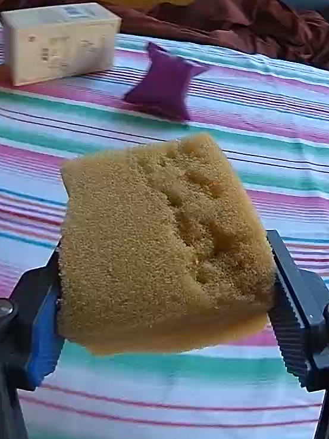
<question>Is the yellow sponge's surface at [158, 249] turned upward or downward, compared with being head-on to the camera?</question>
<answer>Up</answer>
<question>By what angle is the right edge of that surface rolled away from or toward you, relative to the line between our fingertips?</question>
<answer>1° away</answer>
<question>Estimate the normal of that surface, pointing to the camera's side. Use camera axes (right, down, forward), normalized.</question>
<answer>x=0.01, y=-0.58, z=-0.82</answer>
